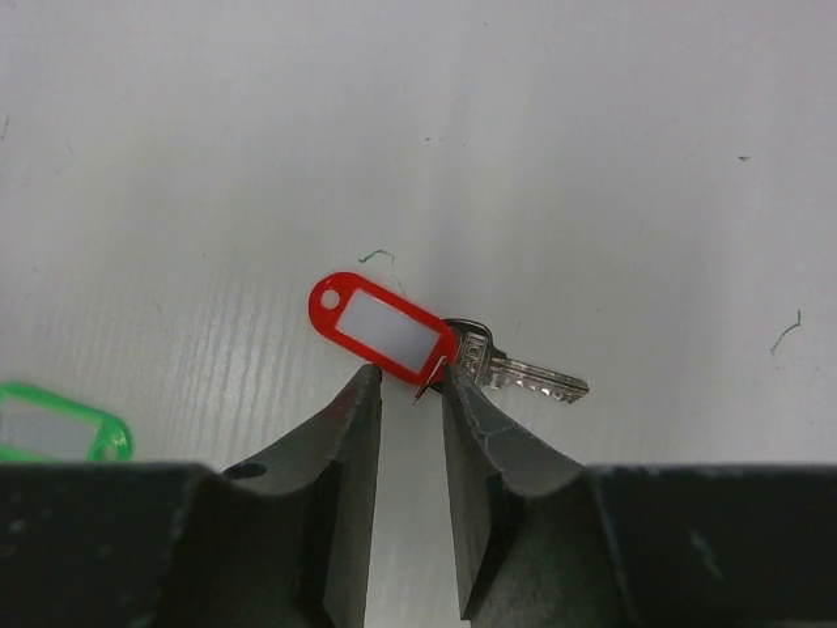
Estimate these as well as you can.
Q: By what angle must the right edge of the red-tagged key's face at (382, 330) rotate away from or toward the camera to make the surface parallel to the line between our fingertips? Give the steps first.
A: Normal (right, down, forward): x=0.01, y=-0.05, z=-1.00
Line between the fingertips: x=1.00, y=0.00, z=0.01
Result: 0 degrees
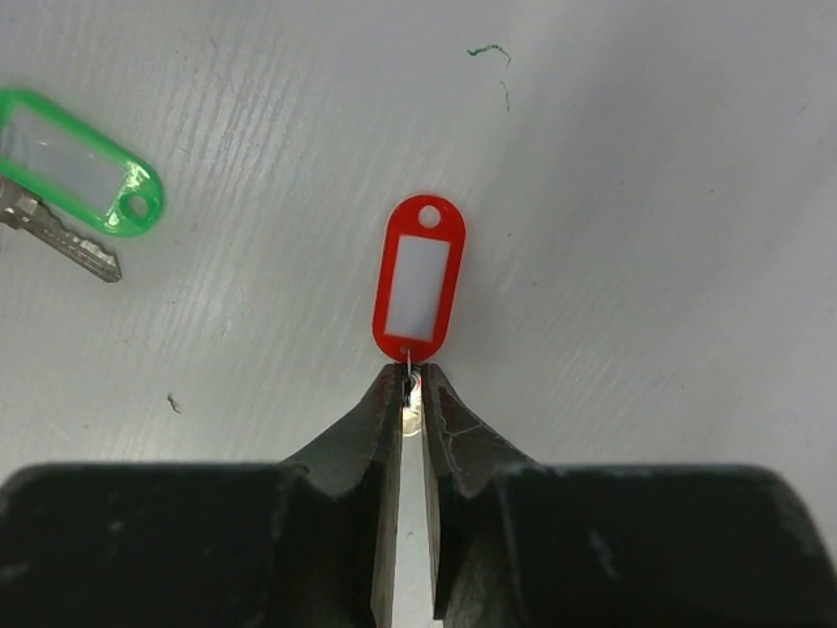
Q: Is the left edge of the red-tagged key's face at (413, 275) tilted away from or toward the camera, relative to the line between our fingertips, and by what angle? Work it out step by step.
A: Normal (right, down, forward): x=0.04, y=0.32, z=-0.95
Line between the fingertips: x=1.00, y=0.00, z=0.01
Result: 2 degrees toward
